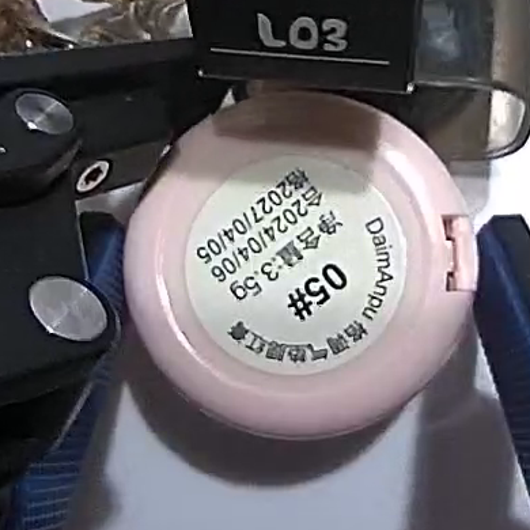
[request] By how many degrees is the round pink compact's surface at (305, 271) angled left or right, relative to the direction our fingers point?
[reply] 8° left.
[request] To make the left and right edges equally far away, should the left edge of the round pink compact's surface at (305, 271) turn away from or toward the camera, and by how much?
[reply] Turn it 6° toward the camera.
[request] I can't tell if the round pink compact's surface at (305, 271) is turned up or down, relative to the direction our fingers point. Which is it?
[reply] Up.
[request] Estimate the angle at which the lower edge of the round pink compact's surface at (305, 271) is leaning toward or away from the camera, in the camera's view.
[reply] 4° toward the camera.
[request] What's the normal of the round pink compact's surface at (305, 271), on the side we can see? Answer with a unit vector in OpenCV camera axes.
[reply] [-0.16, -0.07, -0.98]
